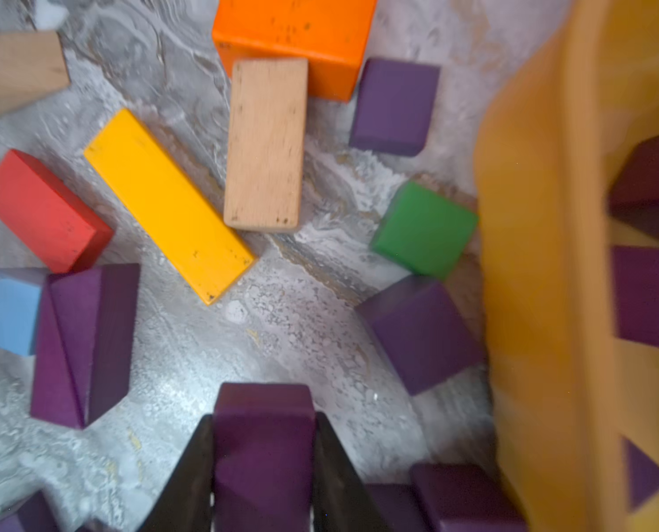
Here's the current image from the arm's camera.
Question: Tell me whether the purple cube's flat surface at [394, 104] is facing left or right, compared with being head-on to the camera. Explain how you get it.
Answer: Normal (right, down, forward): (0.09, 0.06, -0.99)
Result: right

